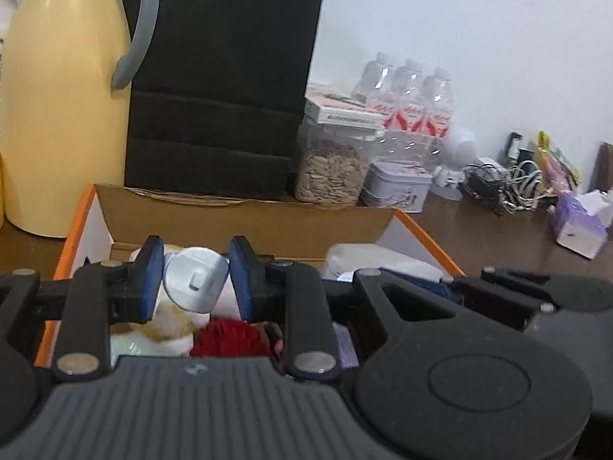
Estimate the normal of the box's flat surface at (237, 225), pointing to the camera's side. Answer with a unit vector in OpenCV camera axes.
(0.31, 0.55, -0.78)

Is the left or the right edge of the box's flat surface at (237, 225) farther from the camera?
the right edge

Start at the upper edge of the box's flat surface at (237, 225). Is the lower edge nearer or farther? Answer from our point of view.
farther

